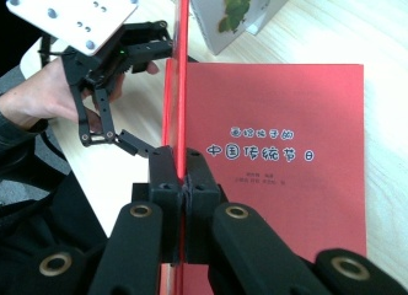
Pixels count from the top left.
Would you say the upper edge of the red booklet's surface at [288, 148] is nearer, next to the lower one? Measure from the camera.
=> no
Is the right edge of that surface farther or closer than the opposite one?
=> farther
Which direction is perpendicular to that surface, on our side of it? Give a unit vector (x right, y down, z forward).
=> [0.08, -0.19, -0.98]
